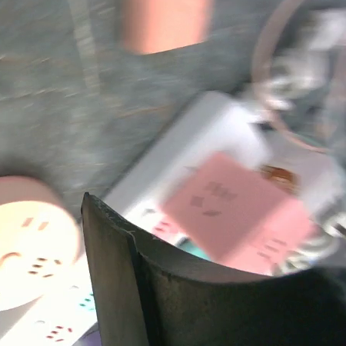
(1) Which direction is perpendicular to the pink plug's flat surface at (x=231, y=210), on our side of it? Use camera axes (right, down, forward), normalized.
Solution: (-0.43, -0.43, -0.80)
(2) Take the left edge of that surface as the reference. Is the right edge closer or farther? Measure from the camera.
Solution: Closer.
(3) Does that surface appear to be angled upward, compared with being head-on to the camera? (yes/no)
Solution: Yes.
